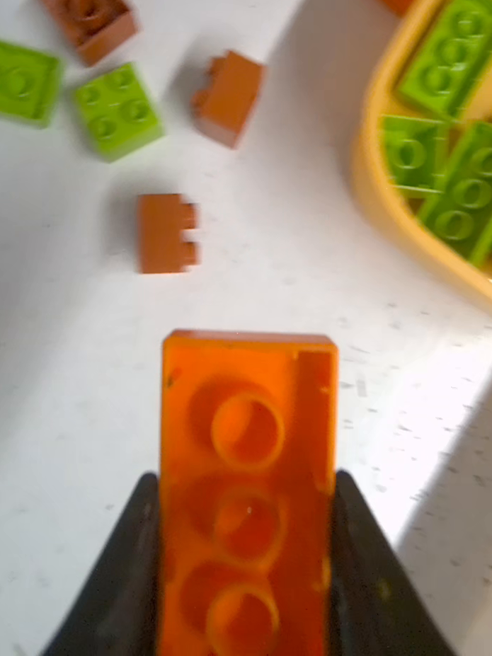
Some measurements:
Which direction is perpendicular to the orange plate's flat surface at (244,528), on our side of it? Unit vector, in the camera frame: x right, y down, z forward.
[-0.05, 0.11, -0.99]
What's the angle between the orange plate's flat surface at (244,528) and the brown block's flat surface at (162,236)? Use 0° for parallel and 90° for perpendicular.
5 degrees
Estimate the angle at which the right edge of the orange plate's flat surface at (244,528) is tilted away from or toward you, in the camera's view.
4 degrees toward
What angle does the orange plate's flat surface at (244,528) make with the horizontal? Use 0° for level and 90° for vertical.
6 degrees
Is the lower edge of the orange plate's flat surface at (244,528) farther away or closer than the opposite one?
farther away
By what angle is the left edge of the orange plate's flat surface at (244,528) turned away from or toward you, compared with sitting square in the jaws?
4 degrees away
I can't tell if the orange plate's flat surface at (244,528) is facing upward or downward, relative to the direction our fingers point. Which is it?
up
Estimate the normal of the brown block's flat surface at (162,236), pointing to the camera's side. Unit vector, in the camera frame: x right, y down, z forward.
[0.03, 0.09, -0.99]
